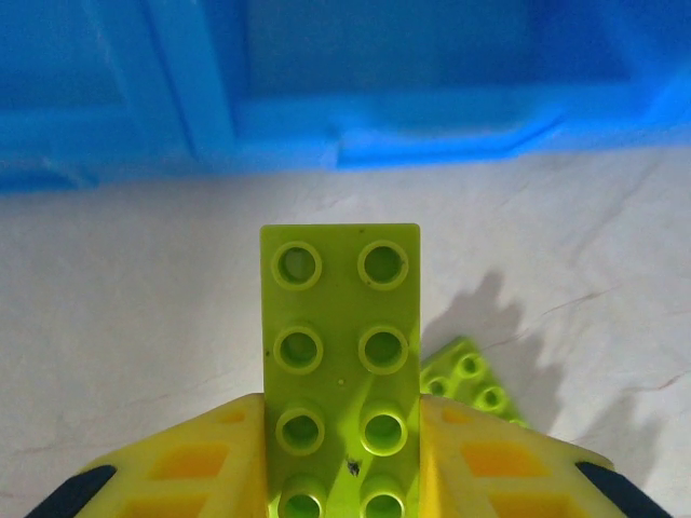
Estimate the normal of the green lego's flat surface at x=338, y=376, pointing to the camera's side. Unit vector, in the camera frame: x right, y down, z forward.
[-0.03, 0.01, -1.00]

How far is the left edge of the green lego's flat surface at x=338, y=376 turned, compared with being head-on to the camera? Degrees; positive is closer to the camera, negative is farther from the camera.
-3

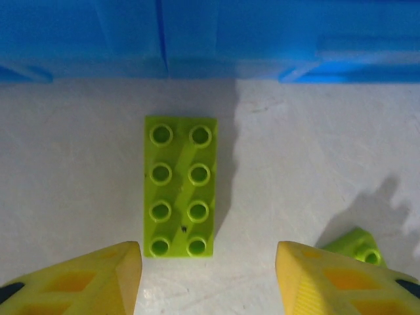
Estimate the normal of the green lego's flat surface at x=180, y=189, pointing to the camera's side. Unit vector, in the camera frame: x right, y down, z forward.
[0.09, 0.11, -0.99]

